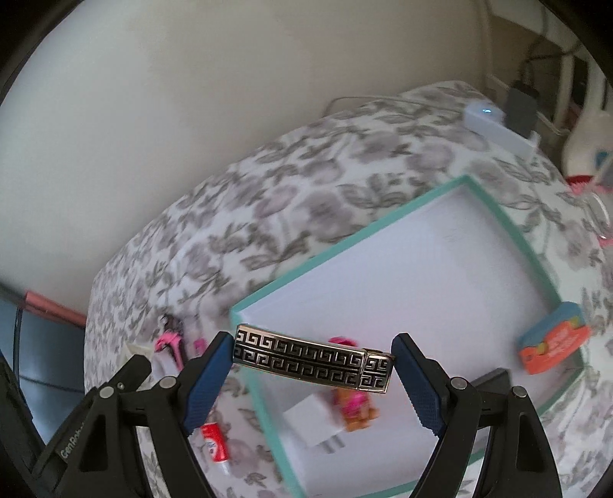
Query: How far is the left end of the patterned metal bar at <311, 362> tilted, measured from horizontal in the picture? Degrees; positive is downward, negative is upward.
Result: -13
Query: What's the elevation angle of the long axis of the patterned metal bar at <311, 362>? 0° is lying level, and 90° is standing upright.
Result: 20°
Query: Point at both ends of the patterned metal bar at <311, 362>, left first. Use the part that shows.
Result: <233, 341> and <390, 376>
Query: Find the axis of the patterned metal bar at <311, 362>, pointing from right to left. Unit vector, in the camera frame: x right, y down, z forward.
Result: x=-0.97, y=-0.18, z=0.15
